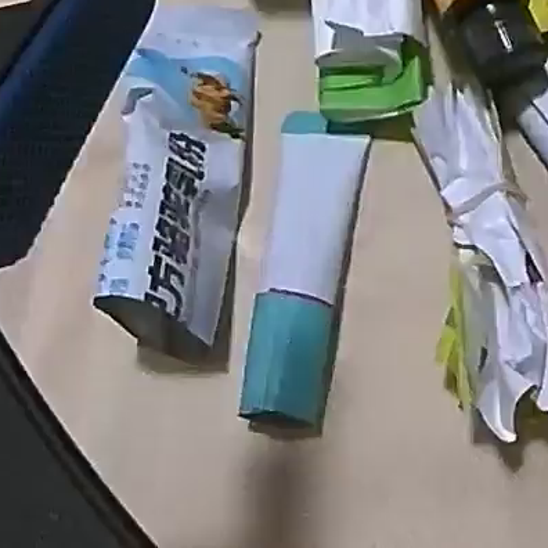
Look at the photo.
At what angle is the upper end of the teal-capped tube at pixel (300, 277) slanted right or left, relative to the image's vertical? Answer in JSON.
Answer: {"direction": "right", "degrees": 7}
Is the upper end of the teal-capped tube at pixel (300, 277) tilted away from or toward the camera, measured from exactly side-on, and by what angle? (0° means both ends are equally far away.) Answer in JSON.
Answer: {"direction": "away", "degrees": 26}
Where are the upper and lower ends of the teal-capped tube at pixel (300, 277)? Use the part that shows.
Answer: (322, 115) and (282, 435)
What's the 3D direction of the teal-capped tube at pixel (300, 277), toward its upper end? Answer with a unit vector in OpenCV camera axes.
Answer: [0.16, -0.89, 0.42]
